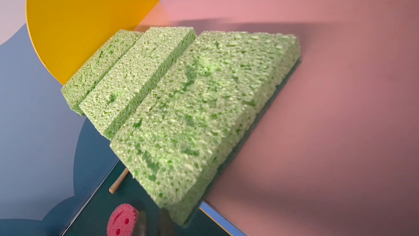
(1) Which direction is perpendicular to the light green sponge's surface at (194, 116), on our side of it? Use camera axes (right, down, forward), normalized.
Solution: x=-0.30, y=-0.56, z=-0.77
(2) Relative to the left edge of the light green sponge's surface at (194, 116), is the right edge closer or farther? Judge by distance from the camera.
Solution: closer
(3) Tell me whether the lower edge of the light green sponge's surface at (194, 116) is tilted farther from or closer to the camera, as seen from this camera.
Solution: closer to the camera
